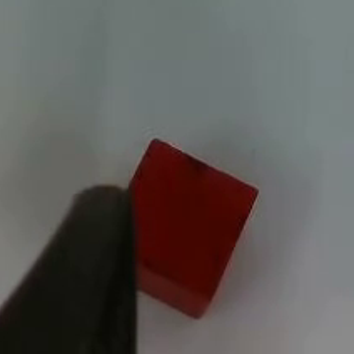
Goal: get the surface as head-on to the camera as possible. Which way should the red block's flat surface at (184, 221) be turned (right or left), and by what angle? turn it 5° left
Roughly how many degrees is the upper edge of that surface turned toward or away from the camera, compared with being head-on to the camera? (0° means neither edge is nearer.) 15° away from the camera
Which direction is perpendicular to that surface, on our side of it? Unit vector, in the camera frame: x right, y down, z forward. x=0.07, y=-0.29, z=-0.95
